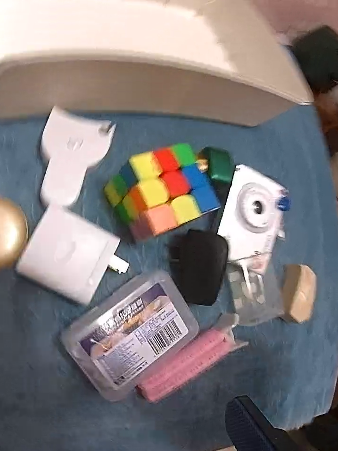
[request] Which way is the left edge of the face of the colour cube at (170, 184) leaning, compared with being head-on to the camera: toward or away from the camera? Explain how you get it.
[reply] Normal (right, down, forward): x=0.47, y=-0.26, z=-0.85
Result: Toward.
